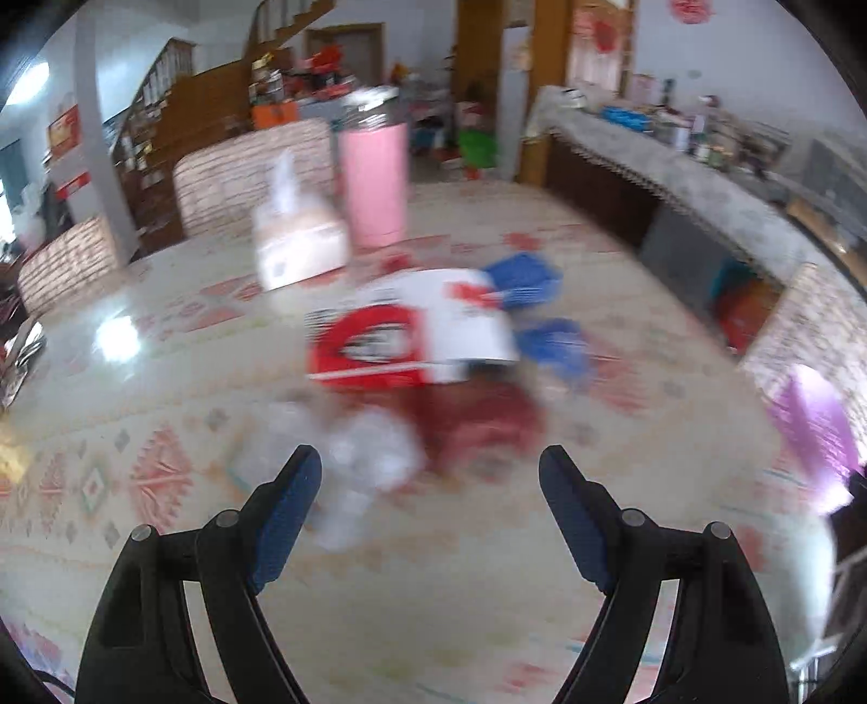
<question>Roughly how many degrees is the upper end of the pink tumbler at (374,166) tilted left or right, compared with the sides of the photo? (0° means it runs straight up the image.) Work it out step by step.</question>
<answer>Ends: upper (373,87); lower (378,247)
Result: 2° left</answer>
